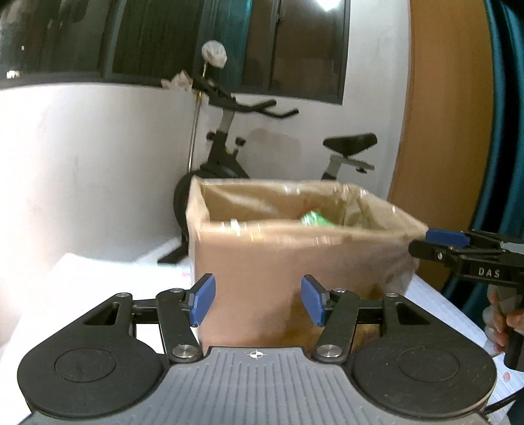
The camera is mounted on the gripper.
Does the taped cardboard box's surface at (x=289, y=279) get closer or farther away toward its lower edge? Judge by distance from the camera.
farther away

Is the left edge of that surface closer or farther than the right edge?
closer

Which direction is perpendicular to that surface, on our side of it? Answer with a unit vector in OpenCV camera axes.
[0.23, 0.37, -0.90]

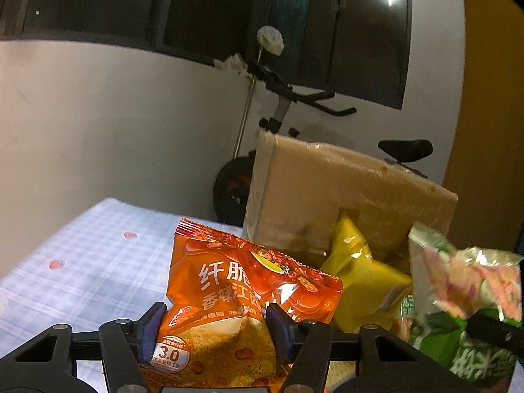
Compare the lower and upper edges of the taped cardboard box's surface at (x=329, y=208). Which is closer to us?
upper

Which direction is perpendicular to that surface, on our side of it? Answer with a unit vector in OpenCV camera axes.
[0.04, 0.30, -0.95]

